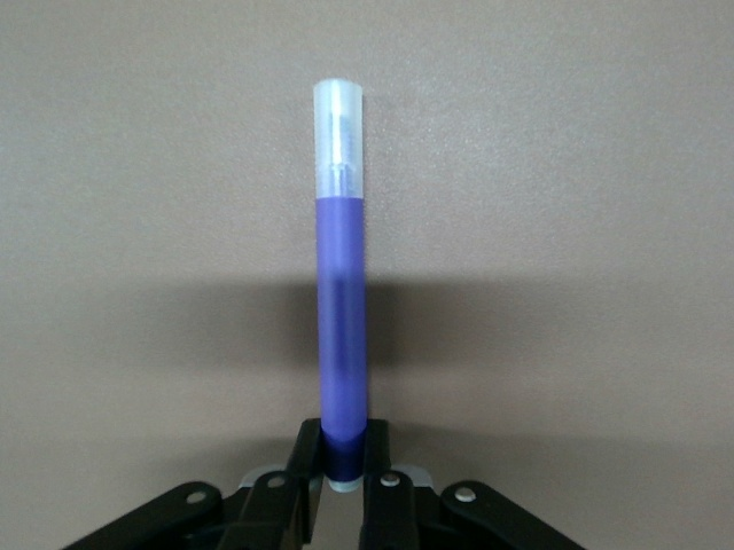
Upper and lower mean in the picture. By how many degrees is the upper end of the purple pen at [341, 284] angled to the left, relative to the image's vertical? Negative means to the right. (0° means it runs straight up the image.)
1
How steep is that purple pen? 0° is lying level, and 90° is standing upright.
1°
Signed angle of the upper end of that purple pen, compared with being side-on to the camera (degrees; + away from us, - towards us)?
-7
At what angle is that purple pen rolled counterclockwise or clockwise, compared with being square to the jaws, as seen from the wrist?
0°
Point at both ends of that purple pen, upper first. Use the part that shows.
[338, 79] and [345, 491]
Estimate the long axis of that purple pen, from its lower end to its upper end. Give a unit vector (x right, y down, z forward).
[-0.01, -1.00, -0.08]
